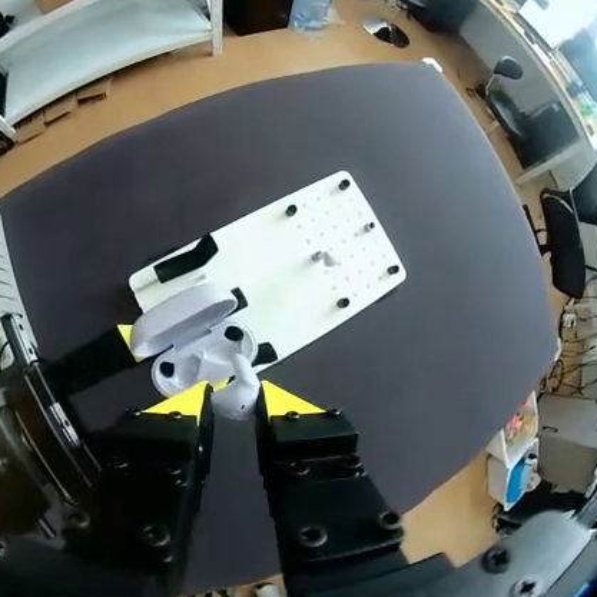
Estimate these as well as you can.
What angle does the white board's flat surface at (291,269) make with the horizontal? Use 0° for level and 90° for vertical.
0 deg

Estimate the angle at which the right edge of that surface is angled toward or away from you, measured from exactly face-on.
13 deg away from me

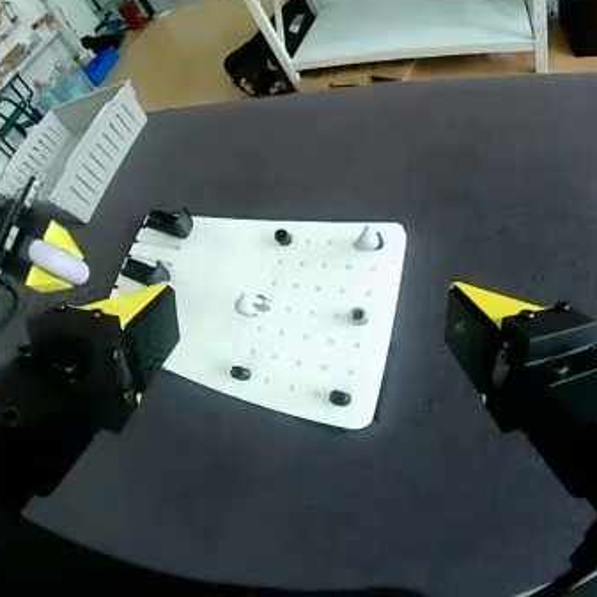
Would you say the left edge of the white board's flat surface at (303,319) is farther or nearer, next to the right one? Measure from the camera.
Farther

